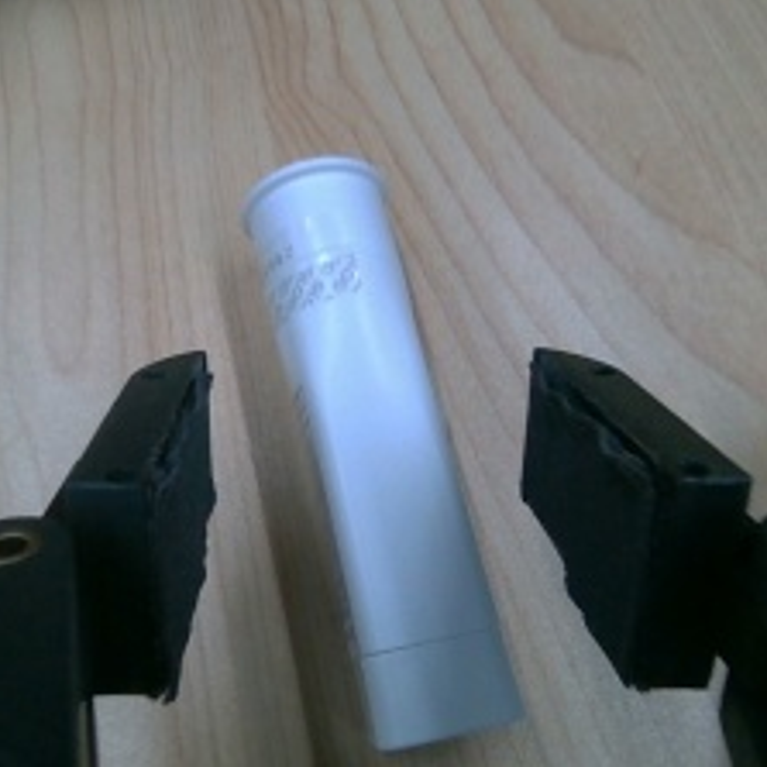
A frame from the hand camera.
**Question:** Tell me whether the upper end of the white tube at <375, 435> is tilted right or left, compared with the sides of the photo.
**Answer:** left

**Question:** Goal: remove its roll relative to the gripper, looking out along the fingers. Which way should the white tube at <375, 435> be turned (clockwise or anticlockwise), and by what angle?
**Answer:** turn it 16° clockwise

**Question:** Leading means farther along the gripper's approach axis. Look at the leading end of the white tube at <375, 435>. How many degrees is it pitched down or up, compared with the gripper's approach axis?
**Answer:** 50° up

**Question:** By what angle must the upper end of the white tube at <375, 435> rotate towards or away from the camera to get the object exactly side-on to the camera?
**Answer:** turn it 16° towards the camera

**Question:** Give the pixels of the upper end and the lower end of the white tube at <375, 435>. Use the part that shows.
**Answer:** <303, 160> and <453, 737>

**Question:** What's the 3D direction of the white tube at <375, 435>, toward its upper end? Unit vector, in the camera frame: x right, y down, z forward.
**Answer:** x=-0.25, y=-0.92, z=0.30

